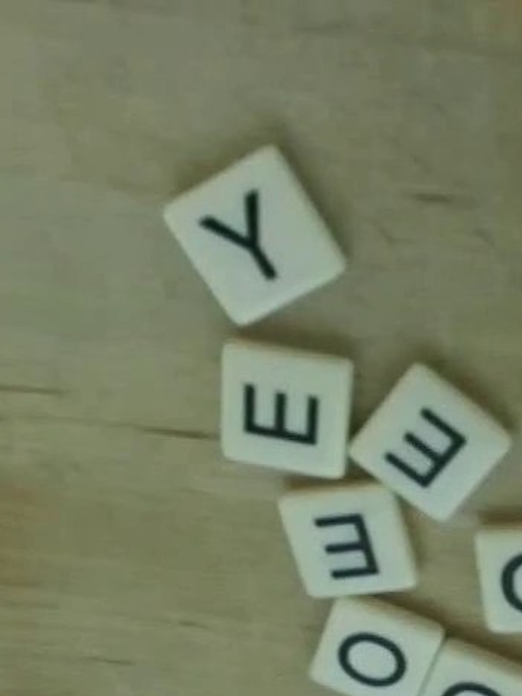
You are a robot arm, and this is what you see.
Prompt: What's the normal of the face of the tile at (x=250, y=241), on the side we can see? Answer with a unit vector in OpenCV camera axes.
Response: (-0.31, 0.32, -0.90)

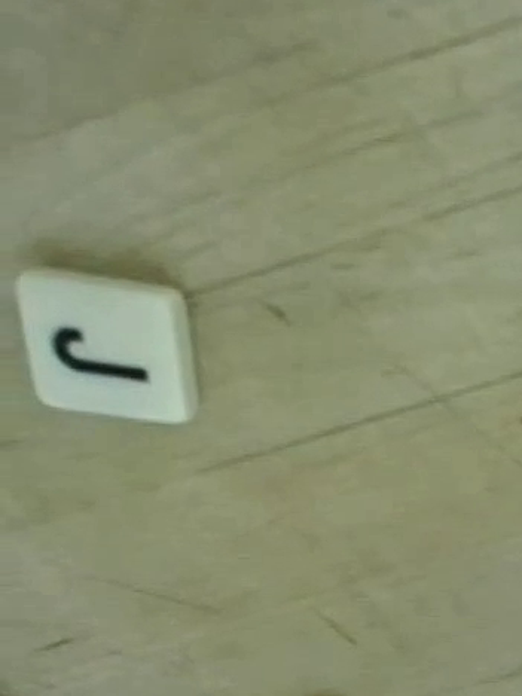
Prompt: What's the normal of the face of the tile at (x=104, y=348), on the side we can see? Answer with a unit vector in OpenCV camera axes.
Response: (-0.44, 0.32, -0.84)

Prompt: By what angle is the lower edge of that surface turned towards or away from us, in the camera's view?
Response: away from us by 22 degrees

